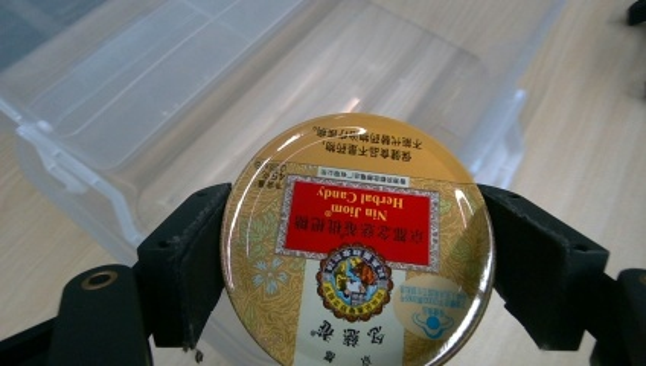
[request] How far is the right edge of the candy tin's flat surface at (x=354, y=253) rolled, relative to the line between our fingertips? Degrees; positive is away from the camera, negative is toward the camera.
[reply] 1
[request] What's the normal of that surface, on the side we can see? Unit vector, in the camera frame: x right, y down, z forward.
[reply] x=0.02, y=-0.30, z=-0.95
